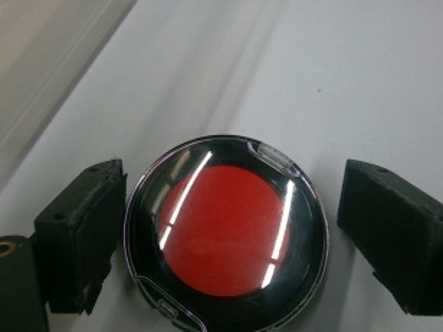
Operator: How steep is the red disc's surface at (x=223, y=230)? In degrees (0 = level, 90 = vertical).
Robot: 1°
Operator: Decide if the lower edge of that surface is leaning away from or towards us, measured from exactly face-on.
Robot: towards
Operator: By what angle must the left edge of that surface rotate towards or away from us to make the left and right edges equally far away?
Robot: turn it away from us by 4°
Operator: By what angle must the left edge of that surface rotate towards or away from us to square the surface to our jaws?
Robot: turn it away from us by 1°
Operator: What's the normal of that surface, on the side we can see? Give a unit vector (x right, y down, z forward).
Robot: [0.06, -0.38, -0.92]
